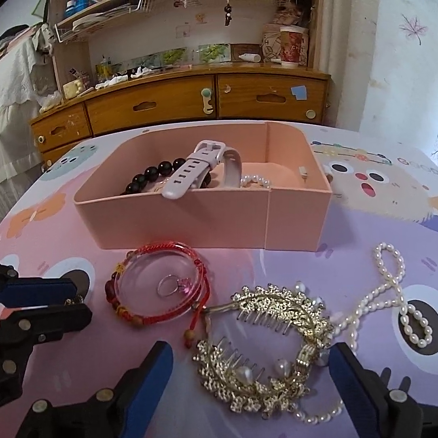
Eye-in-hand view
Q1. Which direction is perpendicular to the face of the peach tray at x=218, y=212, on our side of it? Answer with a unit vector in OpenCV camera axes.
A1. (-0.12, 0.64, -0.76)

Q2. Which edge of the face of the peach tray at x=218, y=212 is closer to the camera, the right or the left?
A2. right

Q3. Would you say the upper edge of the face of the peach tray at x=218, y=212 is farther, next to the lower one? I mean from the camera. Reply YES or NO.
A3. NO

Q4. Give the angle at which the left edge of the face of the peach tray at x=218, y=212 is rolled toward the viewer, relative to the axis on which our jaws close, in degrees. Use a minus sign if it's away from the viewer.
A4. -2

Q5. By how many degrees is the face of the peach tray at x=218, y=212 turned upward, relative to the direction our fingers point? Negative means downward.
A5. -39

